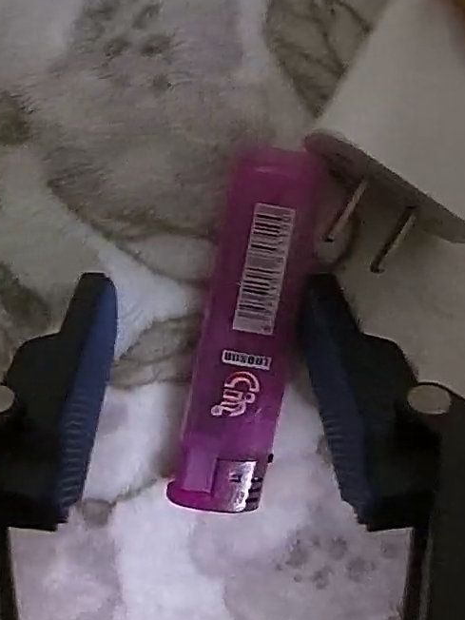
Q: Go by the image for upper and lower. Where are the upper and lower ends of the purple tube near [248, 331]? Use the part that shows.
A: [284, 148] and [206, 511]
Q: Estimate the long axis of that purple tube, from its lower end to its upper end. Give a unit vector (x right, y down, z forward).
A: [0.20, -0.97, -0.10]
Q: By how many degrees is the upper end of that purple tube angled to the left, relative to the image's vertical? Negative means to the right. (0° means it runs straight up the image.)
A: -12
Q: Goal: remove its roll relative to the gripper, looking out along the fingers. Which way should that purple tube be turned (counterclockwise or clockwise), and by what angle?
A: turn it counterclockwise by 12 degrees
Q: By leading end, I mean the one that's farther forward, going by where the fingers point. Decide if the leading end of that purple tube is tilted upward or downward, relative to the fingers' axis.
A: upward
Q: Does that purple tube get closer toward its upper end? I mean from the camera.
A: yes
